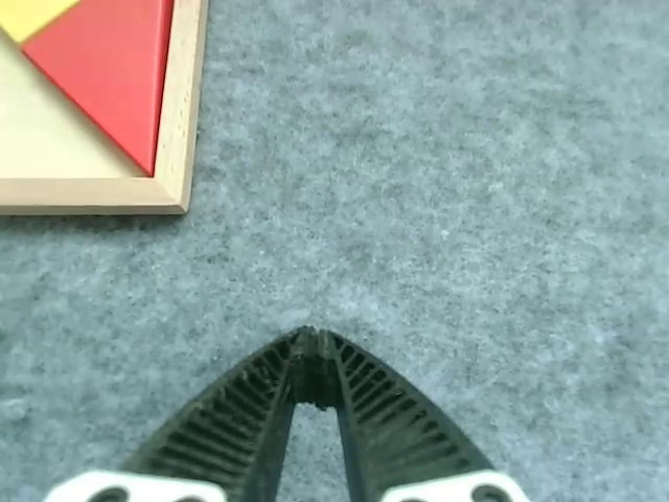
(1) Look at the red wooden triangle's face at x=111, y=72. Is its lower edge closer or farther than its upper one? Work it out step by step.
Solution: Normal (right, down, forward): x=0.02, y=-0.26, z=-0.96
Result: Closer.
